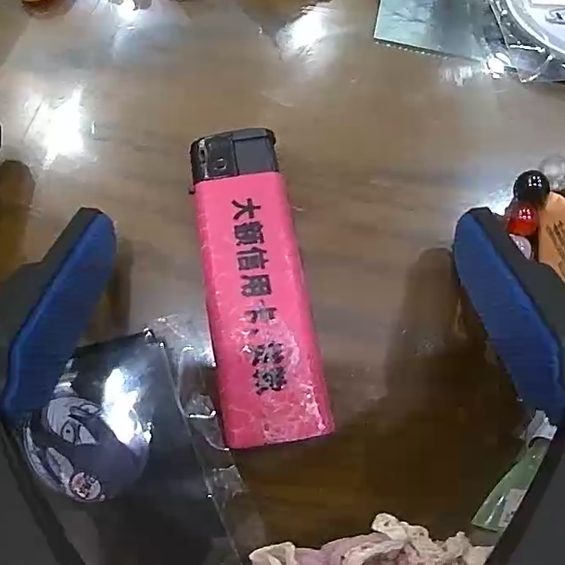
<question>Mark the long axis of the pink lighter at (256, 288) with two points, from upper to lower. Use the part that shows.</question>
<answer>(234, 130) and (282, 443)</answer>
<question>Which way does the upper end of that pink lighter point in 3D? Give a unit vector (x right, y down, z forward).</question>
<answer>(-0.16, -0.96, 0.23)</answer>
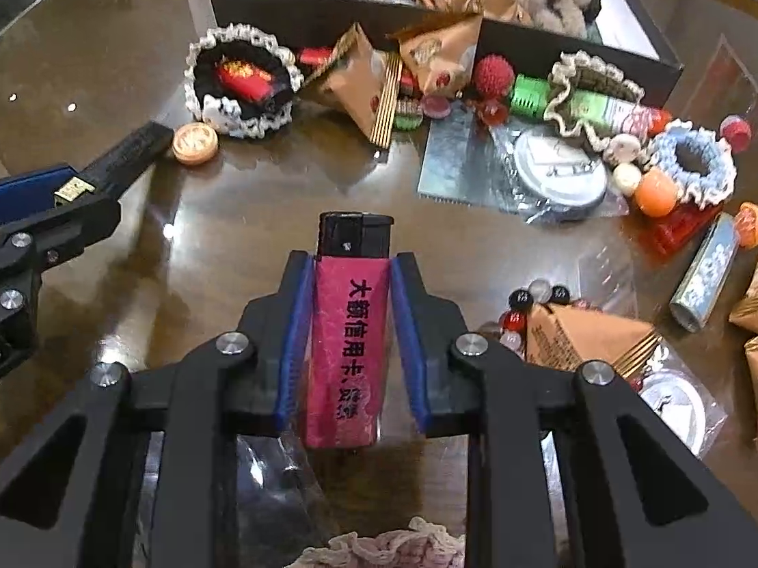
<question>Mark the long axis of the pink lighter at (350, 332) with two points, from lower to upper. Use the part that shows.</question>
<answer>(340, 449) and (359, 213)</answer>
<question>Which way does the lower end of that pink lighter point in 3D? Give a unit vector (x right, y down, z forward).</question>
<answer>(-0.08, 0.97, 0.23)</answer>
